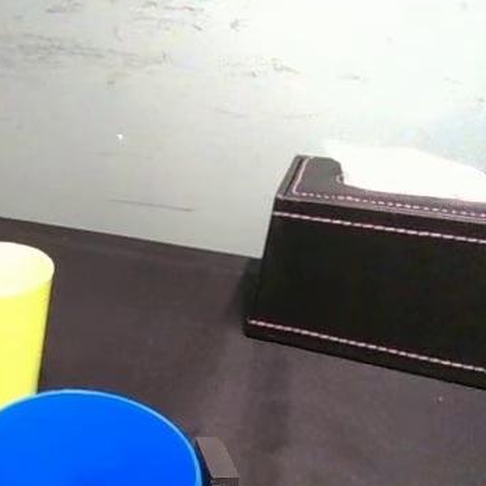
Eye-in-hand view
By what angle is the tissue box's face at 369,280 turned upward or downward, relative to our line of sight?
down by 23 degrees
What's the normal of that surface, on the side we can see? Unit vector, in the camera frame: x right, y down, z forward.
(-0.16, 0.33, -0.93)
